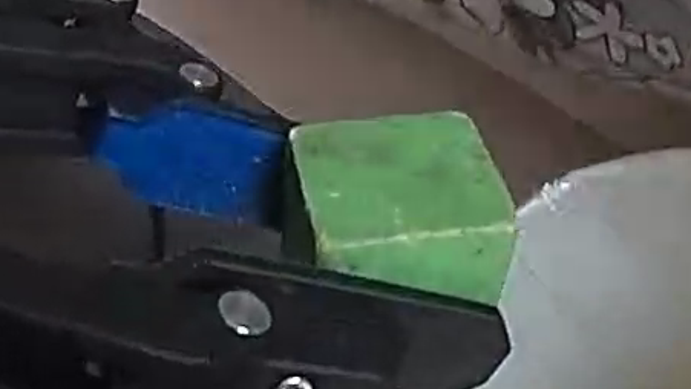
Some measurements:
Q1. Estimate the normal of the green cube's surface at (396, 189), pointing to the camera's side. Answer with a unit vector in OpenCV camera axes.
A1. (0.01, -0.79, -0.61)

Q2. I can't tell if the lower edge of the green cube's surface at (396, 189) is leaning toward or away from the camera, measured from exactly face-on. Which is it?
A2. Toward.

